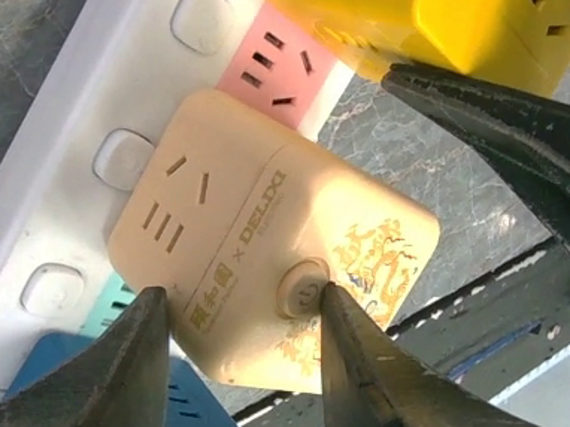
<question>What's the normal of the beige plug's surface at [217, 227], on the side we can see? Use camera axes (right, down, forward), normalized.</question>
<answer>(-0.64, -0.26, -0.72)</answer>
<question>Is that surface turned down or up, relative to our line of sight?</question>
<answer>up</answer>
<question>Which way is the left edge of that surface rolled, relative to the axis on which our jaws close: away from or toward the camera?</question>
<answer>away from the camera</answer>
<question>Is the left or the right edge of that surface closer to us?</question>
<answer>the right edge</answer>
